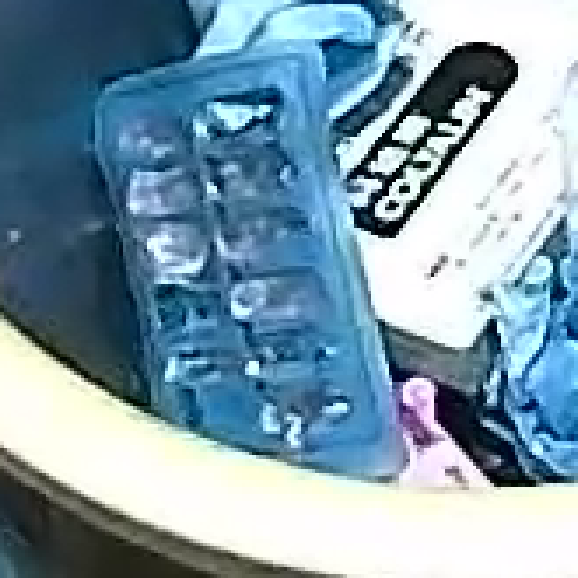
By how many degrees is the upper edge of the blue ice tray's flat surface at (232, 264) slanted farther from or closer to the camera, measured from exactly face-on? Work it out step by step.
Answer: Normal (right, down, forward): x=-0.44, y=0.04, z=-0.90
Result: closer to the camera by 2°
